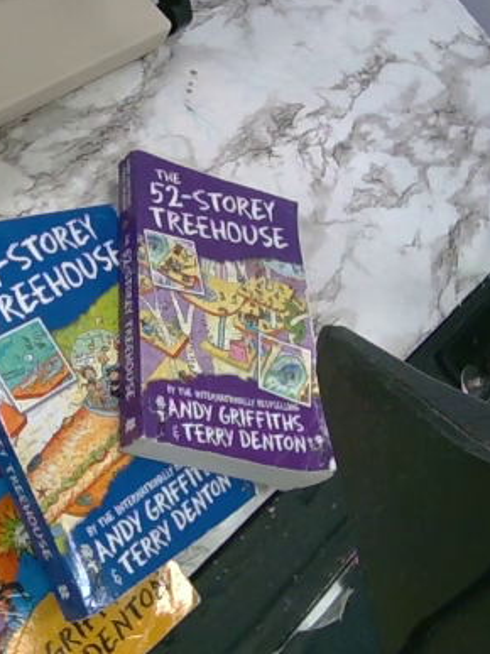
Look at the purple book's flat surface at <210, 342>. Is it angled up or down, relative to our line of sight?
up
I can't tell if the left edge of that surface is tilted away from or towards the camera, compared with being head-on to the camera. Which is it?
towards
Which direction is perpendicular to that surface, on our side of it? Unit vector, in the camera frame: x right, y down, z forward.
[0.63, -0.42, -0.66]
